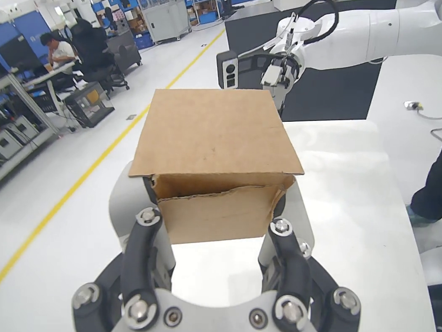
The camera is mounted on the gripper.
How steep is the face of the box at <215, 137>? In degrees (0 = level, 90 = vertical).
18 degrees
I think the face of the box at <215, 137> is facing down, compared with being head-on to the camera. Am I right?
no
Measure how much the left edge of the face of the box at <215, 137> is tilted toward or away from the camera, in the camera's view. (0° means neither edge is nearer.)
3 degrees toward the camera
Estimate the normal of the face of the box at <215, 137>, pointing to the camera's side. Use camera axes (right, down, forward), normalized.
(0.05, -0.65, -0.76)
